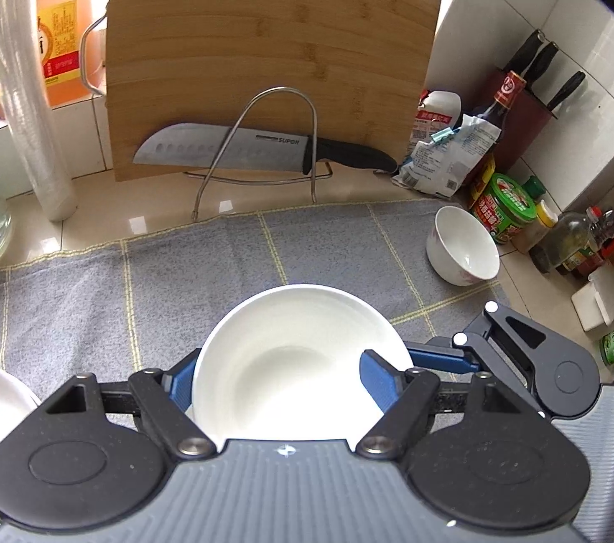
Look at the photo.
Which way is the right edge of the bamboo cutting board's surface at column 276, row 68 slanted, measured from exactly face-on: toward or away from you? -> Away from me
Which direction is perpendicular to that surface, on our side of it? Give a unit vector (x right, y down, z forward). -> [0.43, 0.63, -0.64]
